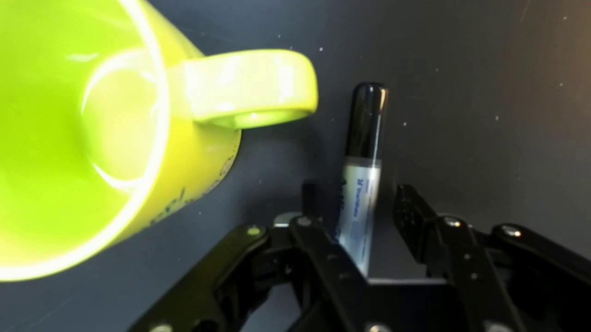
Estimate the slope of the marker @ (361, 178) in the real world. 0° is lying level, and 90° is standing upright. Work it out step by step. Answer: Ends: upper (369, 82); lower (352, 274)
Axis, lower to upper (right, down, forward): [0.09, -1.00, -0.02]
Up: [-0.02, 0.07, -1.00]
Result: 3 deg
